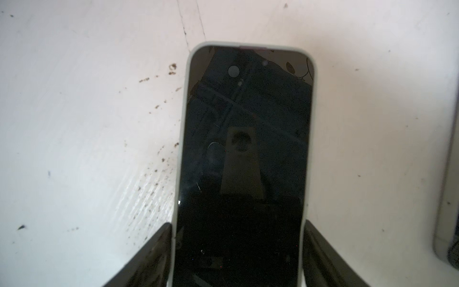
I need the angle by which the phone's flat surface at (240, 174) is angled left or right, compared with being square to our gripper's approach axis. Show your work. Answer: Normal (right, down, forward): x=-0.04, y=0.02, z=-1.00
Fingers: x=0.02, y=-0.47, z=0.88
Result: left by 1°
